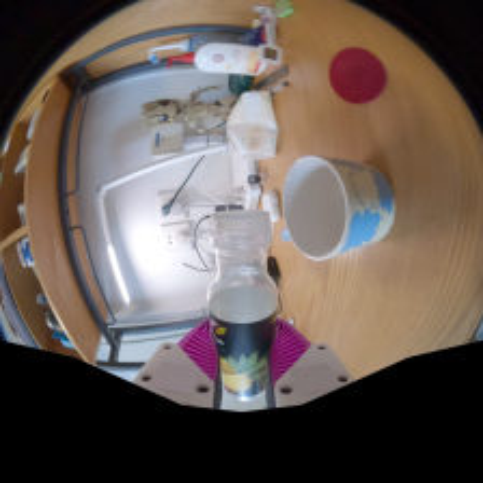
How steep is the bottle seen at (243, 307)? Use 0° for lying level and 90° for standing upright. 5°
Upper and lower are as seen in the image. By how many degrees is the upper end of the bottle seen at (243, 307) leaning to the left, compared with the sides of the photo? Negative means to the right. 3
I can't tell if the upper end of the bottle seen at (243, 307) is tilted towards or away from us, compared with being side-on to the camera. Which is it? towards us
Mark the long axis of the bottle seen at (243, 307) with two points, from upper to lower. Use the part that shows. (238, 210) and (248, 399)
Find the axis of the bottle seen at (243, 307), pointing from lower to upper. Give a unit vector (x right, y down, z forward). (-0.04, -0.99, -0.13)
